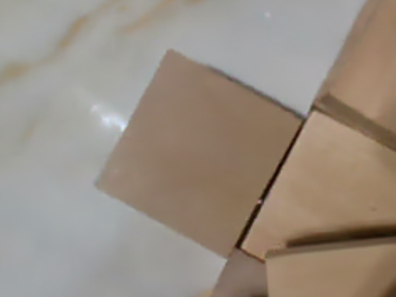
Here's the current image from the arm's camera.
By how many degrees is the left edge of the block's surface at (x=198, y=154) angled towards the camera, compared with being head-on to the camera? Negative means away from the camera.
-4
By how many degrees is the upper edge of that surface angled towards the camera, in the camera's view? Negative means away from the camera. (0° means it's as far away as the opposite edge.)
-1
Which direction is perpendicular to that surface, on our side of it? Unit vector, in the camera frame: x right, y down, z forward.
(-0.07, -0.03, -1.00)
